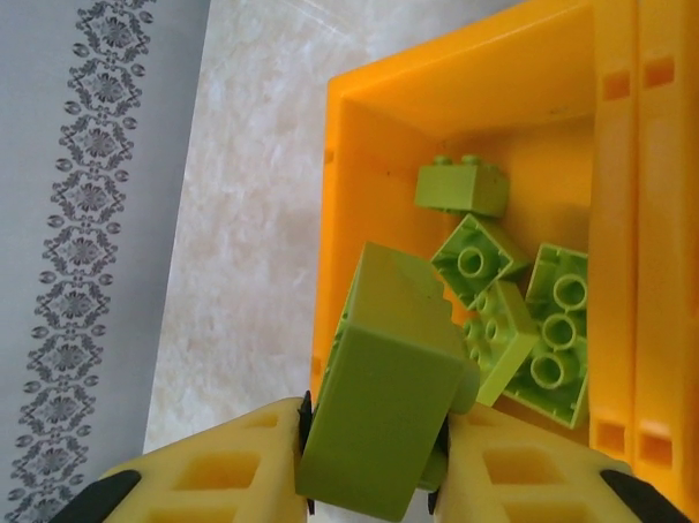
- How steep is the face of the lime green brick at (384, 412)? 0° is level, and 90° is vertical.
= 46 degrees
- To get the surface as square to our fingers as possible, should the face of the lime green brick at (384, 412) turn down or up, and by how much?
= turn it 15 degrees down
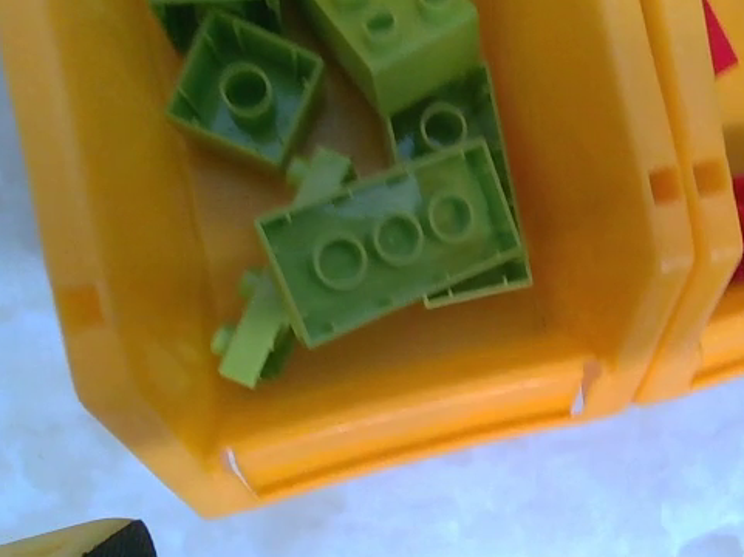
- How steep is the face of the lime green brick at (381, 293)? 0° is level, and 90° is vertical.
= 4 degrees
